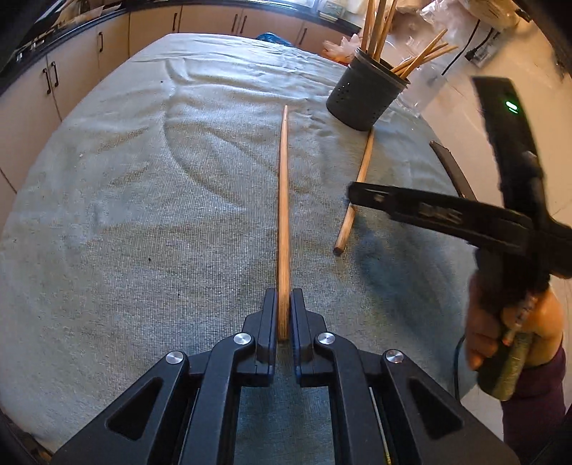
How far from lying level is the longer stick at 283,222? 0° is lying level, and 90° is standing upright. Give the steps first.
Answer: Ends: lower 283,340; upper 283,105
Axis, upper to lower (right, down, forward): [0.00, 0.86, -0.51]
Up: [0.32, -0.45, -0.83]
Result: 3°
